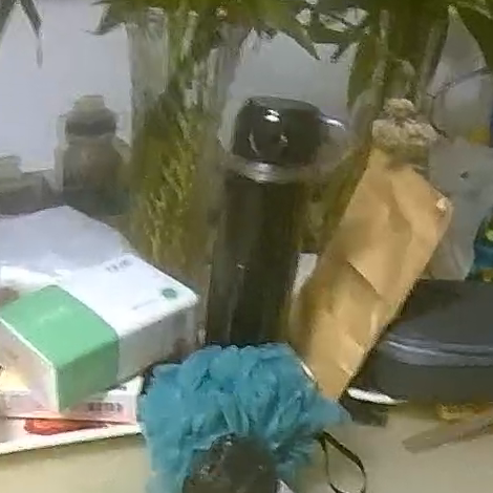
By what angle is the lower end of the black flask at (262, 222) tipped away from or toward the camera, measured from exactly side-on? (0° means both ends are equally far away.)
20° away
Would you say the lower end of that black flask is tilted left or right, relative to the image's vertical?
left
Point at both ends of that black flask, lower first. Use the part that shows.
(239, 348) and (288, 98)
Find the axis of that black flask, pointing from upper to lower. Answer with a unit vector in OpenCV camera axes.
x=-0.15, y=0.92, z=0.36
